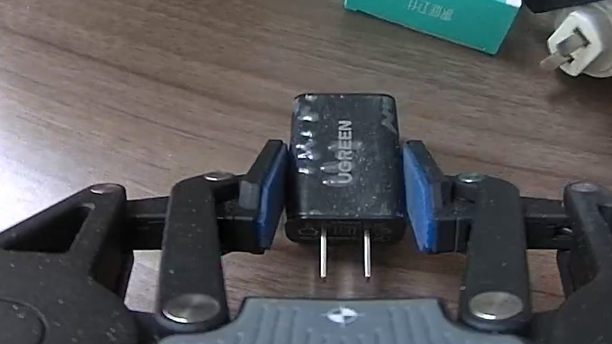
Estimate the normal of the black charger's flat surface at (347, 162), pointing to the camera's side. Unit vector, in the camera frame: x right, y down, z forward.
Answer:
x=-0.04, y=-0.53, z=-0.85
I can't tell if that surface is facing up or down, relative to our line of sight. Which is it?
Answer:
up
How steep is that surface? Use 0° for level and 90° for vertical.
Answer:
9 deg
